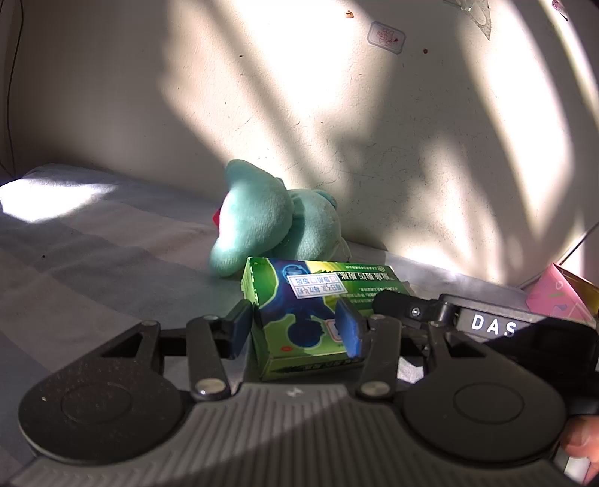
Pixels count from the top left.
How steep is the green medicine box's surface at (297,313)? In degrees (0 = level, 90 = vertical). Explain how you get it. Normal (right, down, forward): x=0.22, y=-0.74, z=-0.64
Up: x=0.26, y=-0.81, z=-0.53
Result: 8°
